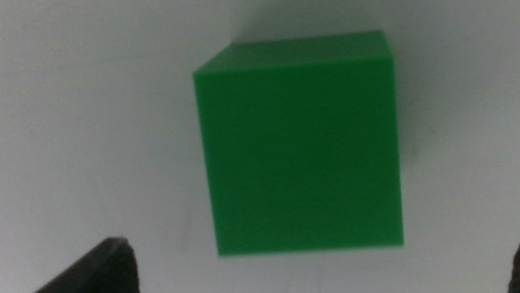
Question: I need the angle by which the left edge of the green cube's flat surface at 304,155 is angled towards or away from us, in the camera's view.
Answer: Away by 3 deg

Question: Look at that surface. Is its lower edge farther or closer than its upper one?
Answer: Farther

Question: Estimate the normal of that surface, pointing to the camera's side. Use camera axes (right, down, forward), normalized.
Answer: [-0.12, 0.34, -0.93]

